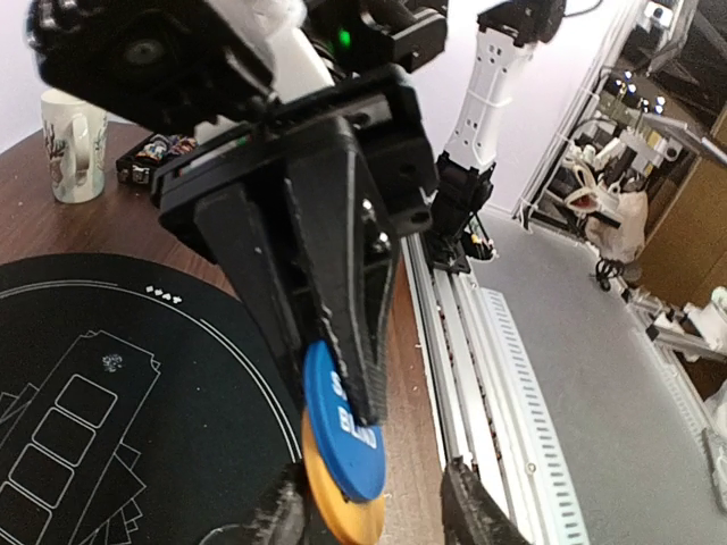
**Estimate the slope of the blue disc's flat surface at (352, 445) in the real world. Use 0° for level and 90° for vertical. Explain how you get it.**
Normal (right, down, forward): [0.90, -0.34, -0.27]
Up: [0.30, -0.76, -0.57]
Result: 47 degrees

